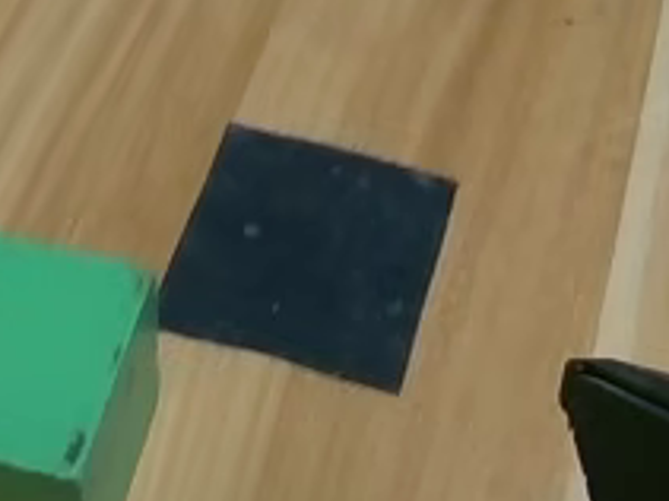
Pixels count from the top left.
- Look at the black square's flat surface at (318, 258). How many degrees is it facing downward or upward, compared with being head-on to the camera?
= up by 37 degrees
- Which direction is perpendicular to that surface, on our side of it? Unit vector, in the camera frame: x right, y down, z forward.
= [0.14, -0.61, -0.78]
